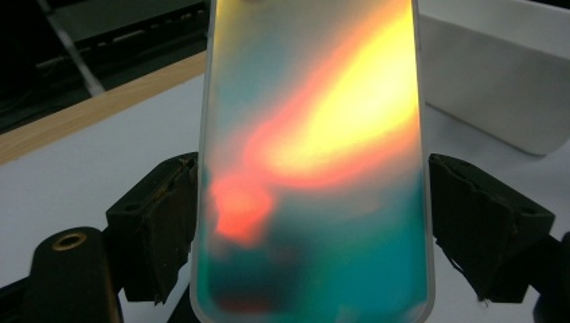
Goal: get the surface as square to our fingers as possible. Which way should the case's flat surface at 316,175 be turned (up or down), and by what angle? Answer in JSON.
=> {"turn": "down", "degrees": 25}
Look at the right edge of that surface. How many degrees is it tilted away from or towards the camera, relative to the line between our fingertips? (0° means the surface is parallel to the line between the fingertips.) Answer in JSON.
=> {"direction": "none", "degrees": 0}
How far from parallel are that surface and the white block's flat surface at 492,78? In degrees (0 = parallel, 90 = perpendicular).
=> 74 degrees
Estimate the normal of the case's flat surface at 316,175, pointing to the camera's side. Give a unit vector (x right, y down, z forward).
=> (0.00, -0.13, -0.99)
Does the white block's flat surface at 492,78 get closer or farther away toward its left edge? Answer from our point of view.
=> Farther away
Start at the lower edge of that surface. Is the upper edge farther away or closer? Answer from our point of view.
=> Closer
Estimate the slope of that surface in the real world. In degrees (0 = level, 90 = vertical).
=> 86 degrees
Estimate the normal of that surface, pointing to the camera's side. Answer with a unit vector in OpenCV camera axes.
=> (-0.76, 0.55, -0.35)
